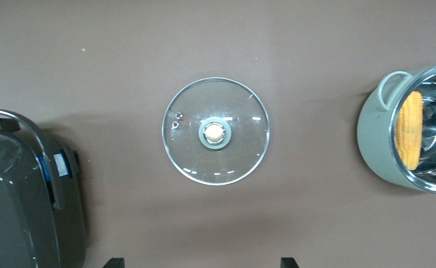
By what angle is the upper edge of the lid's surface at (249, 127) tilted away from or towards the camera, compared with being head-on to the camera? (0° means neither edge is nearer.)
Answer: away from the camera by 1 deg
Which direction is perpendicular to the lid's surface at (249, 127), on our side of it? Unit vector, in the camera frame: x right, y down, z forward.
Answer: (-0.01, 0.00, -1.00)
